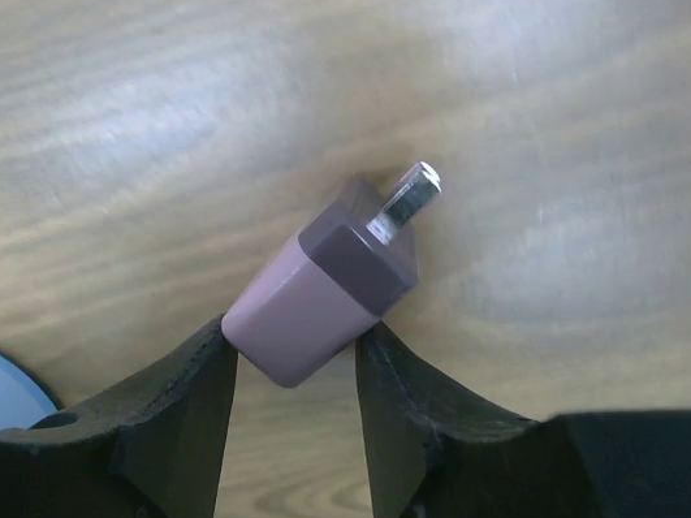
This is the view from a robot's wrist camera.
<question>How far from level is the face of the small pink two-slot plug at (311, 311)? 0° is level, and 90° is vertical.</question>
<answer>2 deg</answer>
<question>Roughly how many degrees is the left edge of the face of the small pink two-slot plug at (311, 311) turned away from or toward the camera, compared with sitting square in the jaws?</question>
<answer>away from the camera by 6 deg</answer>
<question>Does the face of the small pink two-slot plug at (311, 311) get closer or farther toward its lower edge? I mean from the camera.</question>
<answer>farther</answer>
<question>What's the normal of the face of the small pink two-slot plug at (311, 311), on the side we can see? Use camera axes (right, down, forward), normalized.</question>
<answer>(-0.05, 0.35, -0.93)</answer>
